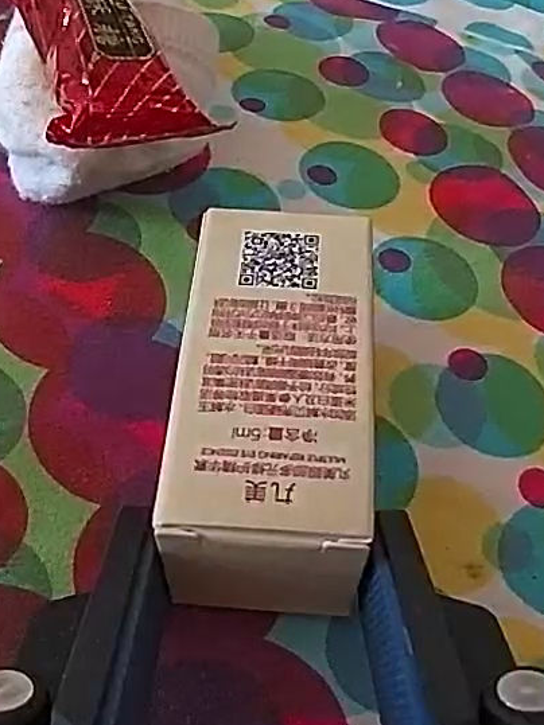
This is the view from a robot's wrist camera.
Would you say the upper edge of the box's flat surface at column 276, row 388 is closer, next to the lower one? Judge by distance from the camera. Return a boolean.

false

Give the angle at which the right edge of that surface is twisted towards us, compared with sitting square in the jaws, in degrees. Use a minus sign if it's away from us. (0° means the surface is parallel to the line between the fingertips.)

0

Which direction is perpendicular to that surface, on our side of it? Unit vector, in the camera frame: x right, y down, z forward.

[0.01, -0.57, -0.82]

